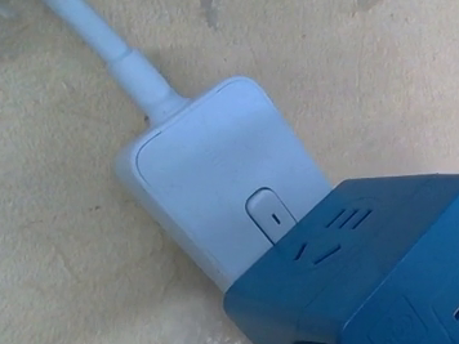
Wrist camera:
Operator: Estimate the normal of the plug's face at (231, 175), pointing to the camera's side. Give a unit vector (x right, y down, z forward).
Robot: (0.31, -0.08, -0.95)
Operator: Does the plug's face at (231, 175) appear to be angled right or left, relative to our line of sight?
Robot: right
